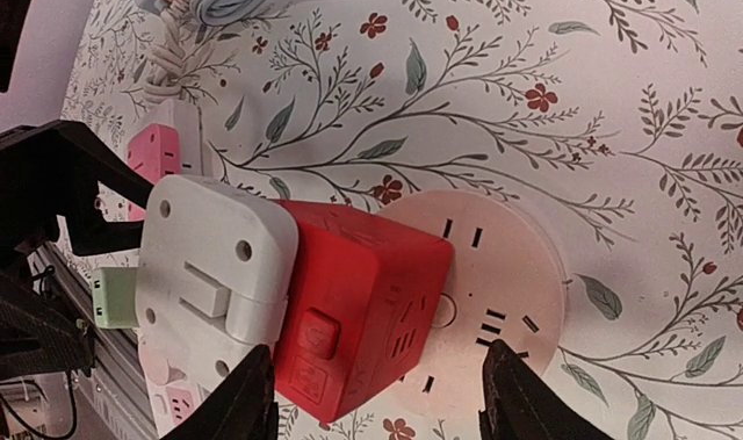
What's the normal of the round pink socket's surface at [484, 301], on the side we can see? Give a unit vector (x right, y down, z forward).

(-0.48, 0.00, -0.88)

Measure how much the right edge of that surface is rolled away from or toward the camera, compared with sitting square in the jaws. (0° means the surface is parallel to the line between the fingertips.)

toward the camera by 28 deg

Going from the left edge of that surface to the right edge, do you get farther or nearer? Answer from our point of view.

nearer

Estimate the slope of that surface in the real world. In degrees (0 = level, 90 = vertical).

1 deg

